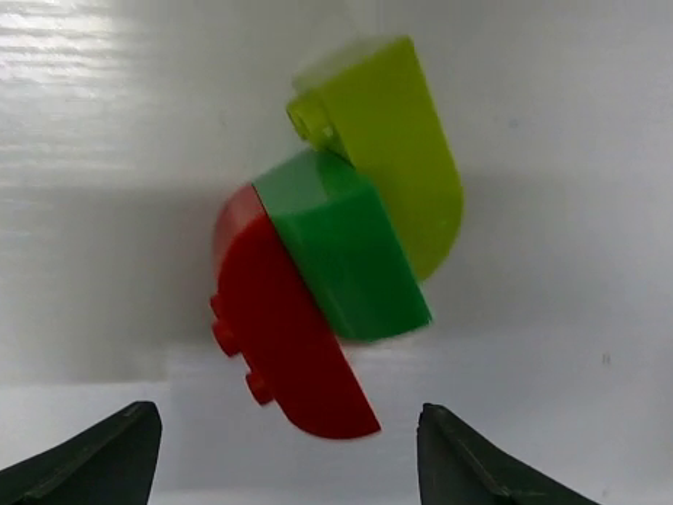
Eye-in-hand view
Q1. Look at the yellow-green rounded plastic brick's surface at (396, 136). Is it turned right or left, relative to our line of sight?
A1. right

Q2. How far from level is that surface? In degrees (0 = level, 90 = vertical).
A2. 6°

